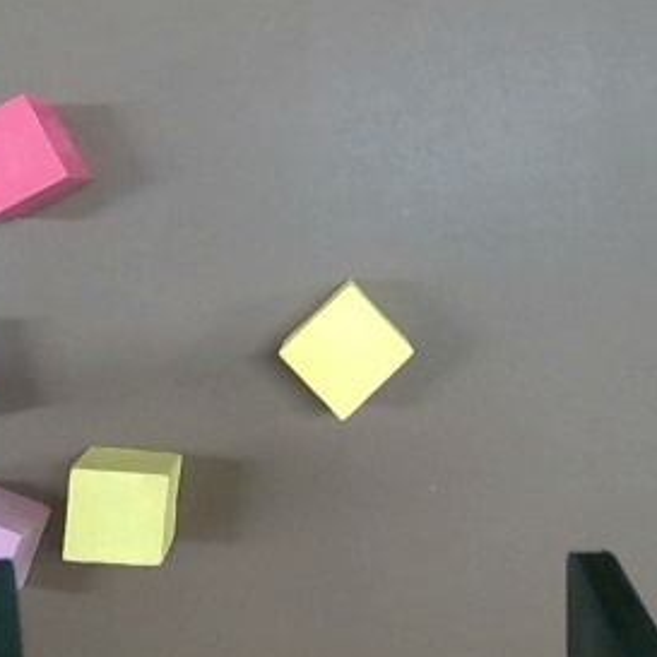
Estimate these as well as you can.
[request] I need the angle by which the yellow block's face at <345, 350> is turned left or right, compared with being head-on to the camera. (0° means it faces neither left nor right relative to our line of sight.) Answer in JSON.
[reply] {"direction": "right", "degrees": 2}
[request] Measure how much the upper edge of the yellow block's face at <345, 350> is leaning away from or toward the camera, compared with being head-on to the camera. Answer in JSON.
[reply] {"direction": "toward", "degrees": 6}
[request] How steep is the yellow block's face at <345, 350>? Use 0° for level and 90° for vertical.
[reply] 2°
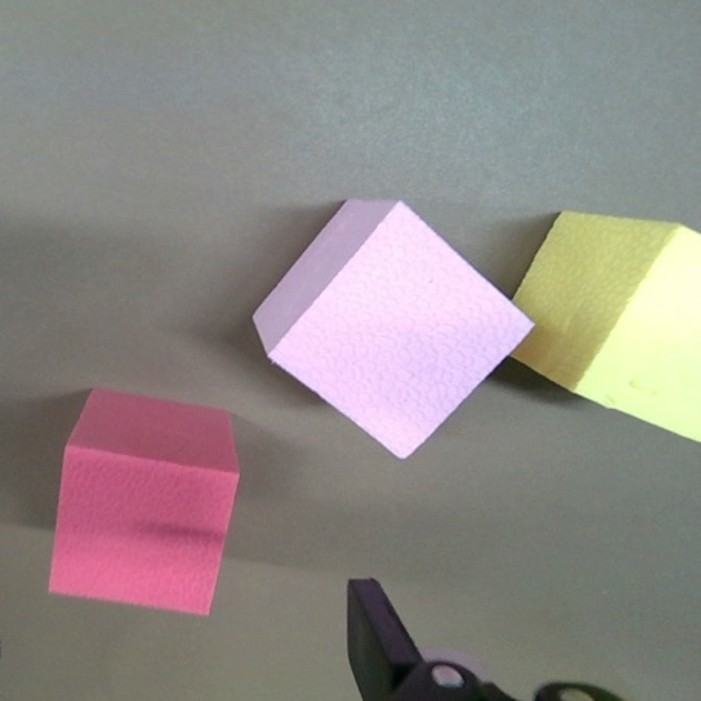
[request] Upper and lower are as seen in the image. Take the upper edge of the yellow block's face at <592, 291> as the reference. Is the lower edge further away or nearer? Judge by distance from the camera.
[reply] Nearer
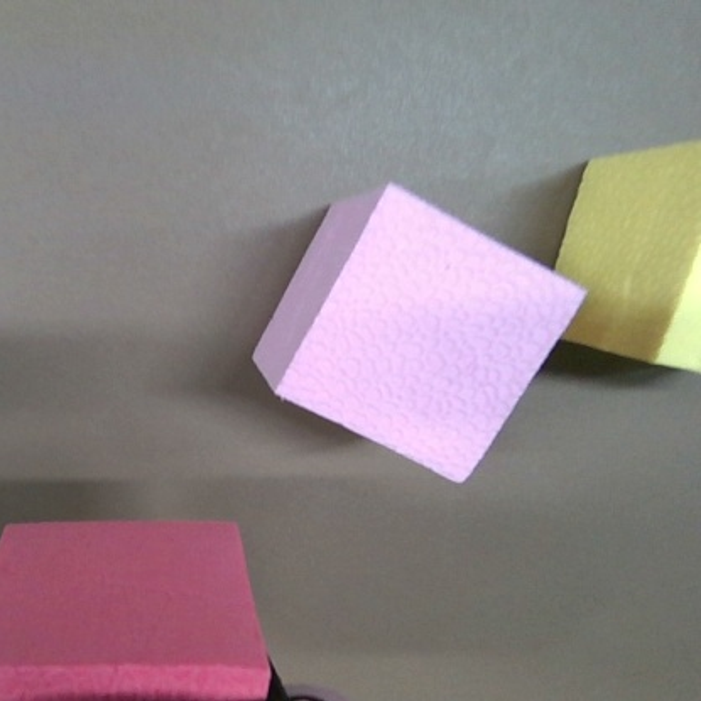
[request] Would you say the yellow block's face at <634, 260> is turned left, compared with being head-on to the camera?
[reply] Yep
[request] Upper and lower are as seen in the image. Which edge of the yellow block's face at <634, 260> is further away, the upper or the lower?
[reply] Upper
